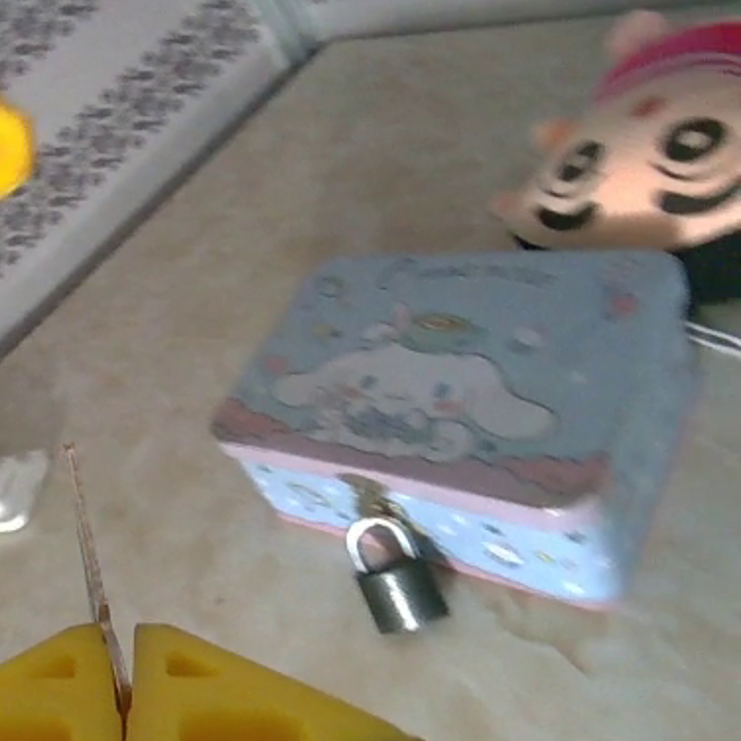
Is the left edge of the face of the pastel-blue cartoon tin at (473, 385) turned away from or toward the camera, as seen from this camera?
Away
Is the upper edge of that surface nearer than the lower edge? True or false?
False
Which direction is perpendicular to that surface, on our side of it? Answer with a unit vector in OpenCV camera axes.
(-0.35, -0.65, -0.68)
